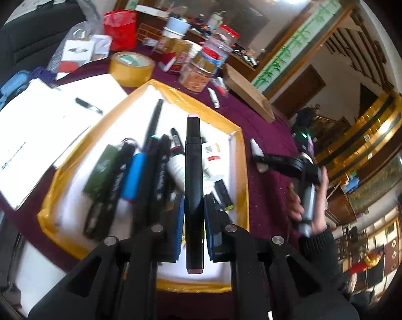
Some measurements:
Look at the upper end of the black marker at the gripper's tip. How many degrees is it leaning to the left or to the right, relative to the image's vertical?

to the left by 1°

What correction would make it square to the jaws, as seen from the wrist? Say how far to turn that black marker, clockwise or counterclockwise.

turn it clockwise by 1°

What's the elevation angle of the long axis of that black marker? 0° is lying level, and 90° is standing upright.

11°

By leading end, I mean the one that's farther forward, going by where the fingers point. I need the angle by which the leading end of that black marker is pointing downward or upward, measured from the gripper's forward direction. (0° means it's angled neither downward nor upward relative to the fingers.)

upward by 50°

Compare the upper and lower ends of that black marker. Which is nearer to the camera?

the lower end

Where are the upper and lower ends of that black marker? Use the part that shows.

<192, 115> and <195, 273>

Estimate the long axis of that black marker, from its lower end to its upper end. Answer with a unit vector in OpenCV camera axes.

x=-0.04, y=-0.91, z=0.41

